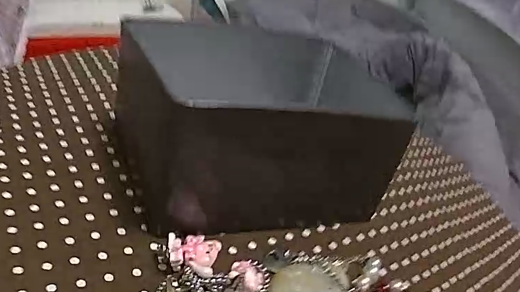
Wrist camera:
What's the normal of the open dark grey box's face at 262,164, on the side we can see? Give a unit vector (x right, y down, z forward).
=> [0.43, 0.57, -0.70]
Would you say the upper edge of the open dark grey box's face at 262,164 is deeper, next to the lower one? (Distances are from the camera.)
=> No
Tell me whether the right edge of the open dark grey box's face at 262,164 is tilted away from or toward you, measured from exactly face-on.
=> Away
